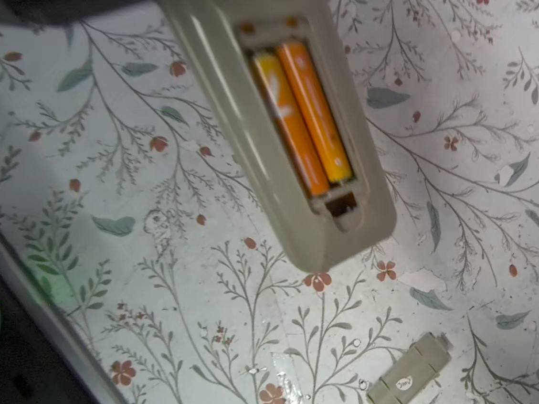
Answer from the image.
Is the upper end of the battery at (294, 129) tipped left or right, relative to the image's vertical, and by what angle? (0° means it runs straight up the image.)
22° left.
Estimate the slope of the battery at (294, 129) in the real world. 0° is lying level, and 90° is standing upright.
31°.
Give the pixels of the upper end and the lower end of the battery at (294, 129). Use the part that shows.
(262, 51) and (320, 195)
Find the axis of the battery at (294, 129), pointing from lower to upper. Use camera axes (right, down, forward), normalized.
x=-0.38, y=-0.92, z=-0.05
